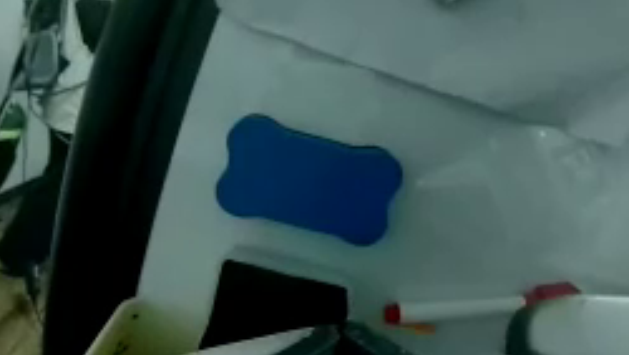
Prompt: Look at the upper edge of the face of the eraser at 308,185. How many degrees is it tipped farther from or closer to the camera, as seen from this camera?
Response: 13 degrees closer to the camera

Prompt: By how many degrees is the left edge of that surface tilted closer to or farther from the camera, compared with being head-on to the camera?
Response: 5 degrees closer to the camera

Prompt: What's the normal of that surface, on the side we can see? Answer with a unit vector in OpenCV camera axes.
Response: [0.10, 0.20, -0.98]

